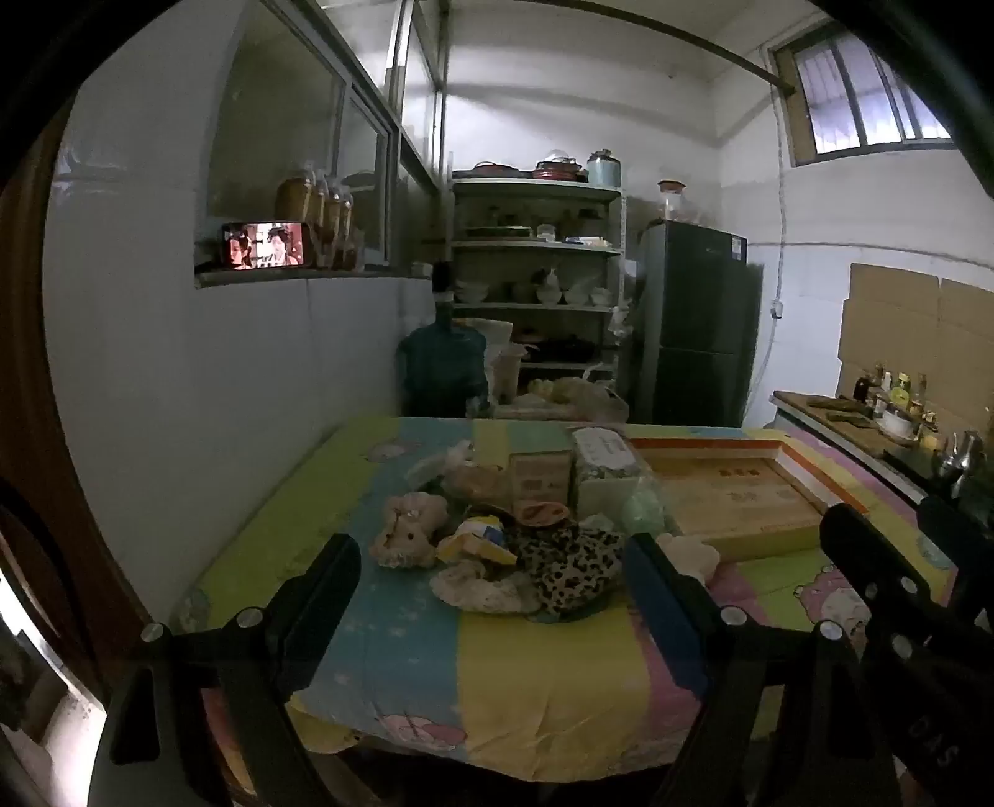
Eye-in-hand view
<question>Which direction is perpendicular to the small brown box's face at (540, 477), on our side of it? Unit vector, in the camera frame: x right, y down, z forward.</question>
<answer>x=0.01, y=0.23, z=-0.97</answer>
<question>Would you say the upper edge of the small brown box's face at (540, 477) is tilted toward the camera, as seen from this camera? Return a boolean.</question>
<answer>true</answer>
